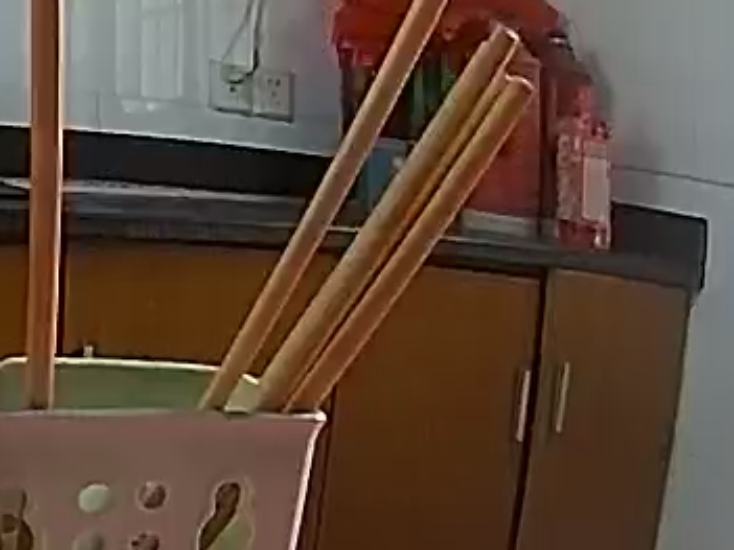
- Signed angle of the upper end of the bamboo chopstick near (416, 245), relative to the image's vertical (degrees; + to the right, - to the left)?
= 34
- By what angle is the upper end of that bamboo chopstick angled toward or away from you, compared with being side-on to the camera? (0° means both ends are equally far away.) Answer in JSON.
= {"direction": "toward", "degrees": 6}
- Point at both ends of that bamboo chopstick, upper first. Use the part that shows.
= (525, 77) and (299, 411)
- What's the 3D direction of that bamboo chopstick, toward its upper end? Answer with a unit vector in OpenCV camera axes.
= x=0.58, y=-0.80, z=-0.14
